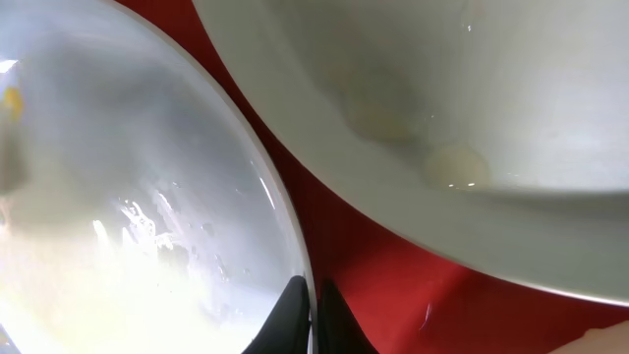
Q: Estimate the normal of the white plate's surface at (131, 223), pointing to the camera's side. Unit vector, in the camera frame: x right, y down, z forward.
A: x=-0.24, y=0.20, z=-0.95
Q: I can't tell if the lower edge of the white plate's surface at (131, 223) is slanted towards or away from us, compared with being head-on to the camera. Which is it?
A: Away
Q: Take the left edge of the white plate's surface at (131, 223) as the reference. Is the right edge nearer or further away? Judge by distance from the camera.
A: Nearer
